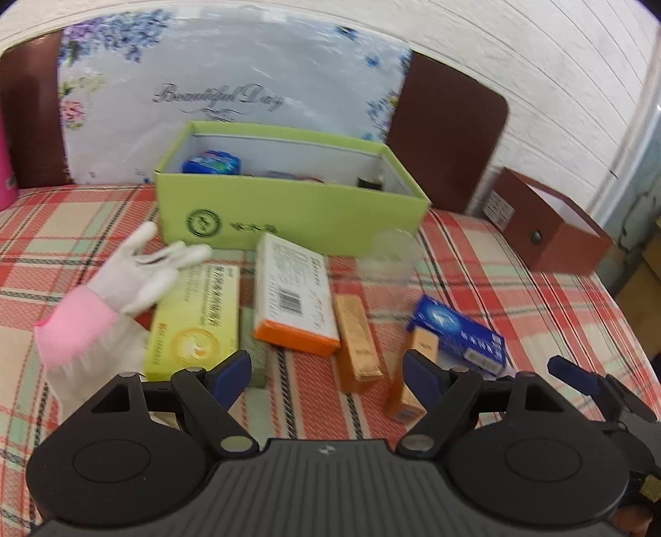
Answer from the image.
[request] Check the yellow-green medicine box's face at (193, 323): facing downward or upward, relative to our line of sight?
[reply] Up
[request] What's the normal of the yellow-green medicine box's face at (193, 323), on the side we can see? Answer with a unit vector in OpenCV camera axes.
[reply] x=0.27, y=-0.76, z=-0.59
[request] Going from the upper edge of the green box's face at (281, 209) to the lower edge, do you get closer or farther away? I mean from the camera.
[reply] Farther away
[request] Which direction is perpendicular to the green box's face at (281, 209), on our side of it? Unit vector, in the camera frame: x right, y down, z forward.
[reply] x=0.16, y=0.72, z=-0.68
